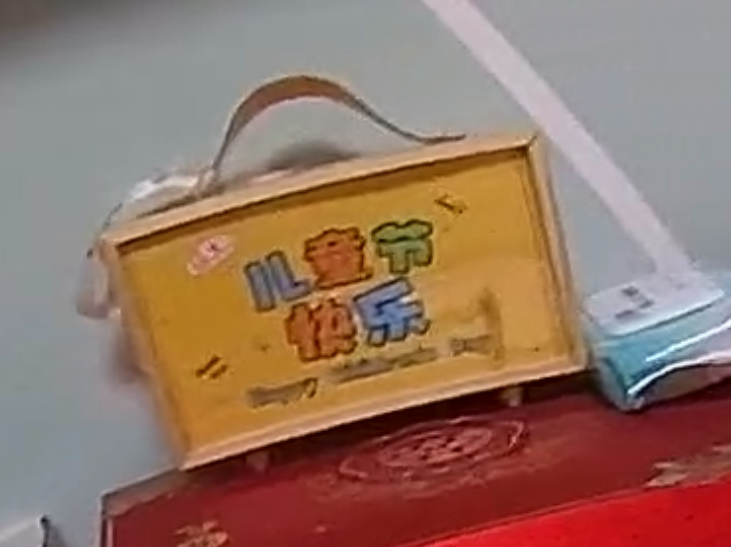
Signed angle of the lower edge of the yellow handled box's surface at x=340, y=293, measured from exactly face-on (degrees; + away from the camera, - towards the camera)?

6

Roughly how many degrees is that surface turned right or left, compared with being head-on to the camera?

6 deg right

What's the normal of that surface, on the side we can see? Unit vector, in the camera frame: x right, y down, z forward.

[0.12, 0.08, -0.99]

